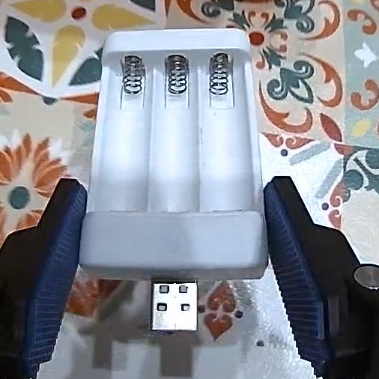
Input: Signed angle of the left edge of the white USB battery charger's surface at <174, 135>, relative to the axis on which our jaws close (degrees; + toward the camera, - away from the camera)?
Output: -3
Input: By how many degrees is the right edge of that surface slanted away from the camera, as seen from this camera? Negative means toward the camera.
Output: -3
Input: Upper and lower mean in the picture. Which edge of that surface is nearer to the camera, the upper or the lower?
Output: lower
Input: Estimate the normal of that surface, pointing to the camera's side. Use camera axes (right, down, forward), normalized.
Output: x=-0.02, y=-0.33, z=-0.94
